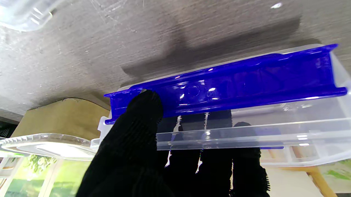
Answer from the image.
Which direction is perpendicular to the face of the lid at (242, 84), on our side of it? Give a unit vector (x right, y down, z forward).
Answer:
x=-0.36, y=0.08, z=-0.93
